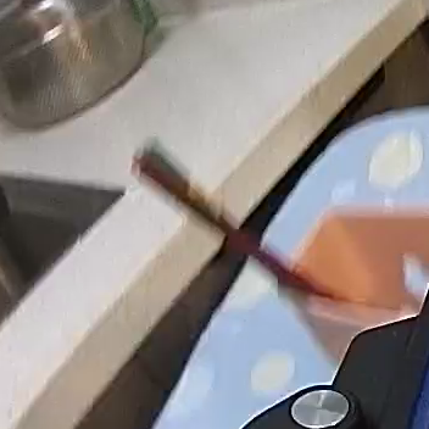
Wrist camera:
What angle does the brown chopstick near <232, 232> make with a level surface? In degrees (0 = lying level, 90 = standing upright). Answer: 66°.
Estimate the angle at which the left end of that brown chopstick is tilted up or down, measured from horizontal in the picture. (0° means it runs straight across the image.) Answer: Up by 39°.
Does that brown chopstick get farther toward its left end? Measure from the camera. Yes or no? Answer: No.
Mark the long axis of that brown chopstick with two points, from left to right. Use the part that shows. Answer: <137, 153> and <331, 307>
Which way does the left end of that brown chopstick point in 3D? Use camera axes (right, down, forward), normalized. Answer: x=-0.77, y=-0.60, z=-0.24
